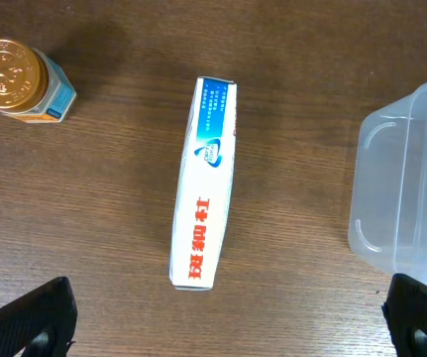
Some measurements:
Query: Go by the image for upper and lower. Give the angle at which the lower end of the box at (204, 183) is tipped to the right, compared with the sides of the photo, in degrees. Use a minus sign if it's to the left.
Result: -6
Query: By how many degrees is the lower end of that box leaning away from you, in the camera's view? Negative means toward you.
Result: 2
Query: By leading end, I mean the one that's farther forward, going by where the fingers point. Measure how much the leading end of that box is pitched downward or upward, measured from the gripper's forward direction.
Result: up by 65°
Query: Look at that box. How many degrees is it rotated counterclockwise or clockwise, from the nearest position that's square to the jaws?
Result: CW by 6°
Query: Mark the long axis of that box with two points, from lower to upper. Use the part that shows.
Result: (193, 290) and (216, 78)
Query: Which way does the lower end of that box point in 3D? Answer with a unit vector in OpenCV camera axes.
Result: [-0.11, 0.99, 0.02]
